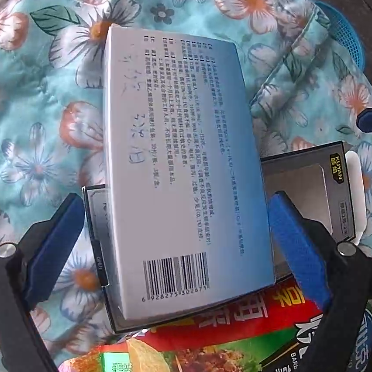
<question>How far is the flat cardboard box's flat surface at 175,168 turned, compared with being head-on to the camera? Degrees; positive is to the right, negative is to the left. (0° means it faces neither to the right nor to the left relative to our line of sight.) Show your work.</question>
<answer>Normal (right, down, forward): [0.32, -0.14, -0.94]
Result: 17</answer>
